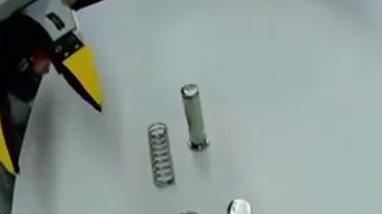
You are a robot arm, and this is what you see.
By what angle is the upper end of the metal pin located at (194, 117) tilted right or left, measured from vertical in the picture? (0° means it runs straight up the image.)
9° left

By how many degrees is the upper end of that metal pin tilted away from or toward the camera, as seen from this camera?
48° toward

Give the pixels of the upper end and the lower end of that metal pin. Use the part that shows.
(189, 84) and (200, 150)

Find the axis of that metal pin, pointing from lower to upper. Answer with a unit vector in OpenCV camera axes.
(-0.13, -0.70, -0.71)

